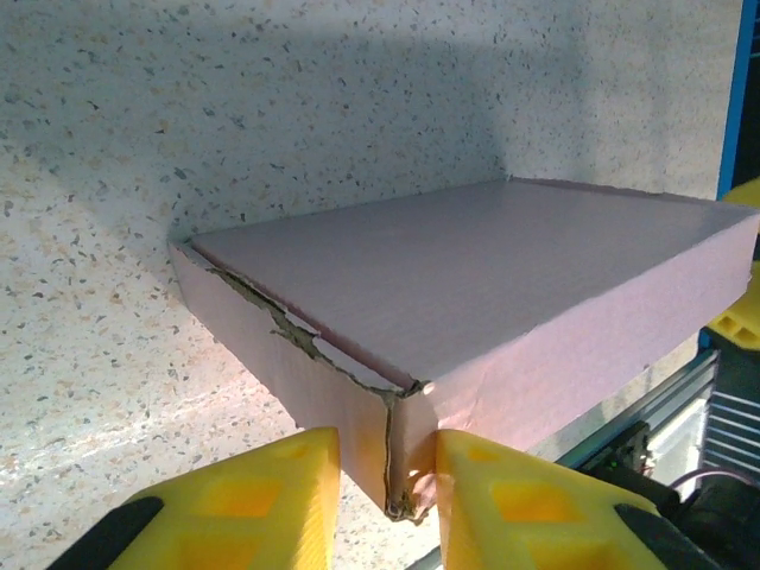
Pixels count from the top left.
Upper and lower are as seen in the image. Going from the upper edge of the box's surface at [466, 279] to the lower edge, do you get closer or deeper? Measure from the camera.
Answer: Closer.
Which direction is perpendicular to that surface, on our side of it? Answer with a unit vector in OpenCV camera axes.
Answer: (-0.04, -0.92, -0.38)
